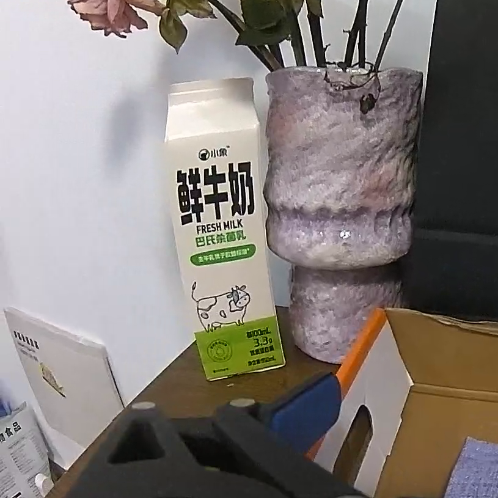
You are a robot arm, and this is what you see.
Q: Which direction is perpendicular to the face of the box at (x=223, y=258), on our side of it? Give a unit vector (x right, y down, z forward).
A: (0.09, 0.30, -0.95)
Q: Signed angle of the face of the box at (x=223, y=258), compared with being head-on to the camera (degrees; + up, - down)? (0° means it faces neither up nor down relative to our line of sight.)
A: -19
